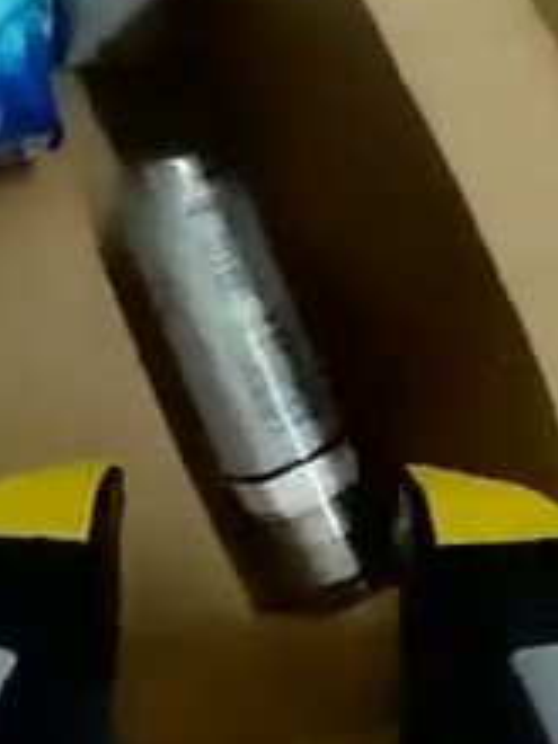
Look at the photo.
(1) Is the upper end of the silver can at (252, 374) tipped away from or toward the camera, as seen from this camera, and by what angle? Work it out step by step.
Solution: Ends: upper (161, 159); lower (348, 585)
Axis, lower to upper (right, down, forward): [-0.40, -0.91, -0.07]
Result: 4° toward.
